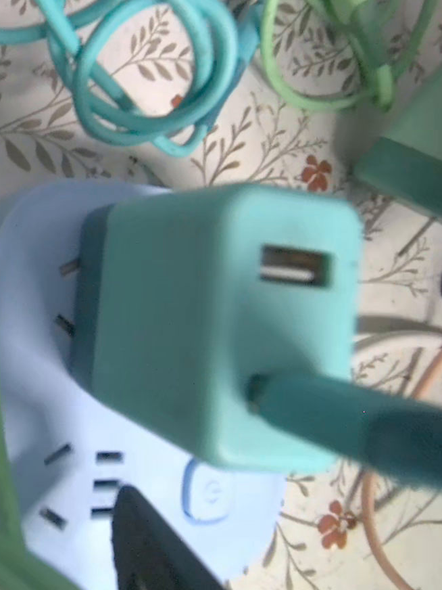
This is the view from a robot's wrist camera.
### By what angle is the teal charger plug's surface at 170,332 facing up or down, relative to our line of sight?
2 degrees up

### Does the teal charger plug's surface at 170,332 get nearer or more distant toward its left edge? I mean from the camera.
more distant

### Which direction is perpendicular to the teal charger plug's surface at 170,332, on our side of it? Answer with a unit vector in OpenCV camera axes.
x=-0.73, y=-0.05, z=-0.68

